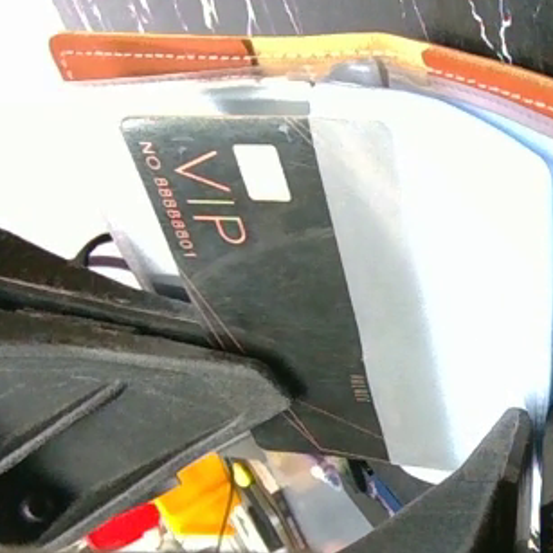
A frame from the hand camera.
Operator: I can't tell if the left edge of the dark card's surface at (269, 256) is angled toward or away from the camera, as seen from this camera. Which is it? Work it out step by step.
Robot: Normal (right, down, forward): [-0.49, 0.54, -0.68]
Result: away from the camera
